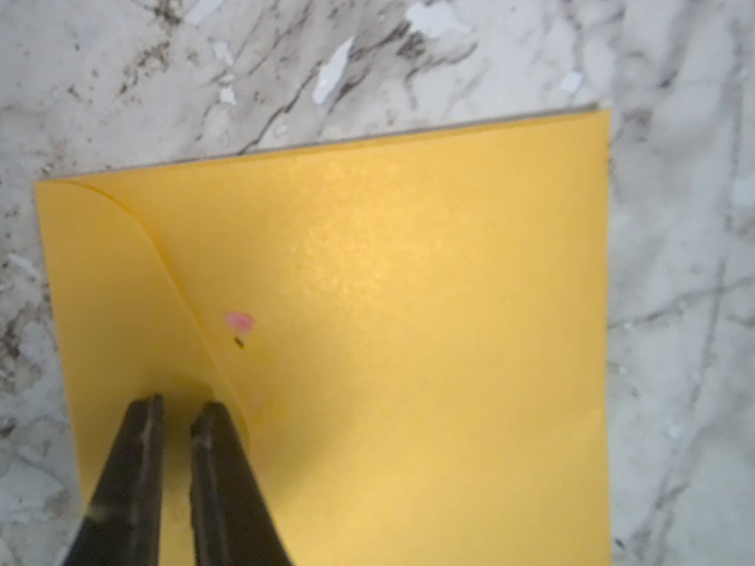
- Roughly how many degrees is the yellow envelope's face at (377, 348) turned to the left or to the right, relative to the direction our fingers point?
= 0 degrees
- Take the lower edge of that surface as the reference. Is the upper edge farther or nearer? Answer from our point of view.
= Nearer
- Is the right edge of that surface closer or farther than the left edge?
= Farther
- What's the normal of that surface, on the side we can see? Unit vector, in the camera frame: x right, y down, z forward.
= (0.37, 0.38, -0.85)
